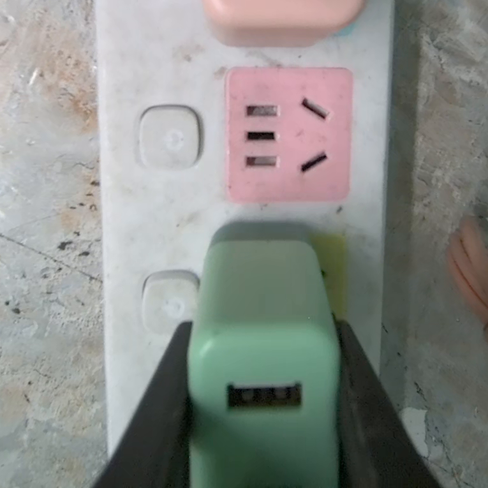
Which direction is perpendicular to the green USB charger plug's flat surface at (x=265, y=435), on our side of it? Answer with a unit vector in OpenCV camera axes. [-0.02, 0.36, -0.93]
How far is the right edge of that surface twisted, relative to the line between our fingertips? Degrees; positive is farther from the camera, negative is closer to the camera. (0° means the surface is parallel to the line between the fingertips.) 1
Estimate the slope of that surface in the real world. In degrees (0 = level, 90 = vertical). 6 deg.
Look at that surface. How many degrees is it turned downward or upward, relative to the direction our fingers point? 23 deg up.
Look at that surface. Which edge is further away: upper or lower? Lower.
